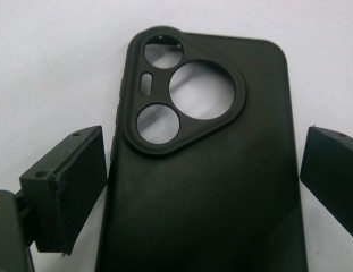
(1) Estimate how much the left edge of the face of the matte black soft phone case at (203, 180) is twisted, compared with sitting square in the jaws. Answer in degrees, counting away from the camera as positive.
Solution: -2
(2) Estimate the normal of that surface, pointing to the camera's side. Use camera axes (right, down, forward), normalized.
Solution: (0.03, -0.26, -0.97)
